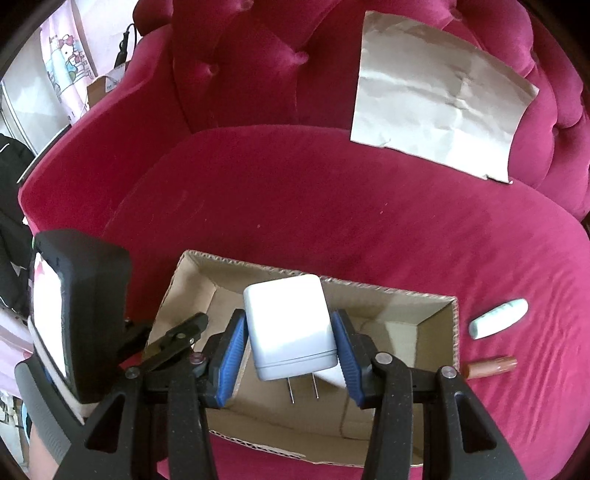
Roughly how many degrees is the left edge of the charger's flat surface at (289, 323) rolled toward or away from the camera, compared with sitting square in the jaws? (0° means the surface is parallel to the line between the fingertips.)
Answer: away by 1°
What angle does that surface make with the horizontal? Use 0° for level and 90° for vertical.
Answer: 9°
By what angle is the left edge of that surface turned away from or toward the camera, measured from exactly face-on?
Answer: away by 1°
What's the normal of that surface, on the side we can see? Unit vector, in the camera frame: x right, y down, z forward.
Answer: x=0.01, y=-0.45, z=-0.89
